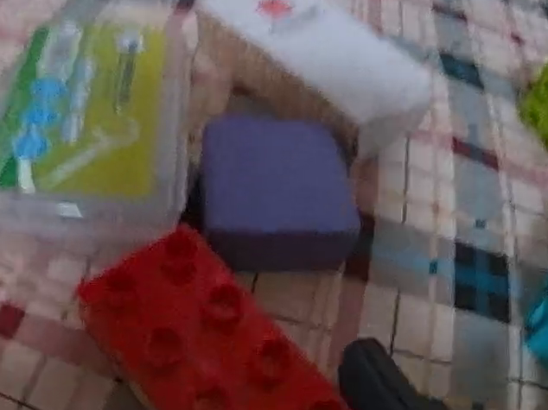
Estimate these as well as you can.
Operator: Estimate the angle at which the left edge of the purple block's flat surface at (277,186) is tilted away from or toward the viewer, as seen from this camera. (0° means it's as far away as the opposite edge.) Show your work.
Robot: Normal (right, down, forward): [0.20, -0.58, -0.79]
Result: 15 degrees toward
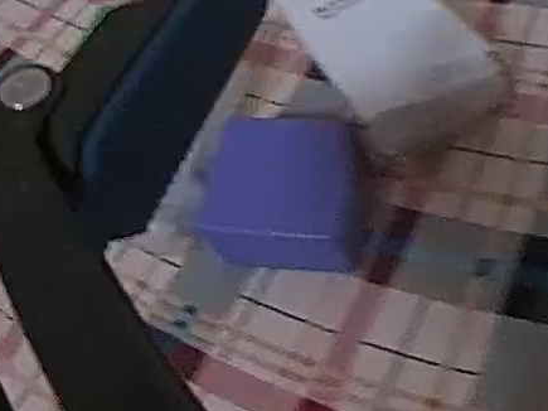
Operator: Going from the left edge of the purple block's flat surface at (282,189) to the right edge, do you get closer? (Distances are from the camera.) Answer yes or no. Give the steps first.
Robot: Normal (right, down, forward): [-0.29, -0.51, -0.81]
Result: Yes
